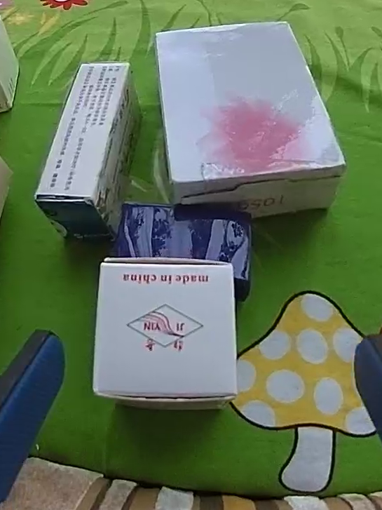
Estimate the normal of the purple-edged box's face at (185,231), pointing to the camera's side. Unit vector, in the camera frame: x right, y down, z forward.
(-0.02, -0.43, -0.90)

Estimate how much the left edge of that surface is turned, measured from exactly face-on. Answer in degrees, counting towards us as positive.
-2

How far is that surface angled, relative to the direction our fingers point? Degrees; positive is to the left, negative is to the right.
-1

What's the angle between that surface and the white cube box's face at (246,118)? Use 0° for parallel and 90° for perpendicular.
3 deg

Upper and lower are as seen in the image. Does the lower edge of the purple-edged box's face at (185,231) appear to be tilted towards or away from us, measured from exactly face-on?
Towards us

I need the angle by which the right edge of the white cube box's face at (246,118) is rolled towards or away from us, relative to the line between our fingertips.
Away from us by 1 deg

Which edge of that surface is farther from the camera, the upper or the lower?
The upper edge

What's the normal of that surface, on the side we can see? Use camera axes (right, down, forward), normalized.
(-0.03, -0.39, -0.92)

